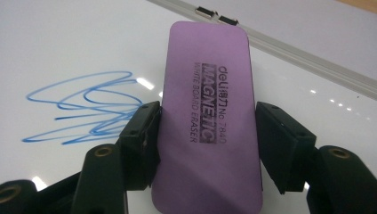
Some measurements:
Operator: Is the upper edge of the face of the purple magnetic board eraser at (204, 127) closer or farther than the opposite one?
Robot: Farther
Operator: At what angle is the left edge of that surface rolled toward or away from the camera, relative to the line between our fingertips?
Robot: 0°
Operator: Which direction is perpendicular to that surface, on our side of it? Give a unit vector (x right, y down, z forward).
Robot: x=0.00, y=-0.35, z=-0.94
